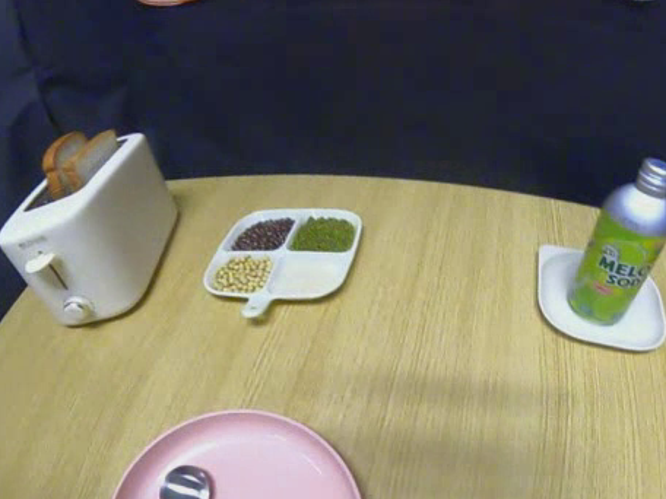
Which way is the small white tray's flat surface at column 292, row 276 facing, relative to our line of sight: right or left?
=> Left.
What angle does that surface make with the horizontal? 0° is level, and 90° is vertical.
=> 2°.
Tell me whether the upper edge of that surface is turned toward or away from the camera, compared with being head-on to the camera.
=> Away from the camera.
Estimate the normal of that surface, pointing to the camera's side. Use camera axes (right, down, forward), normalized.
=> x=-0.12, y=-0.76, z=-0.64
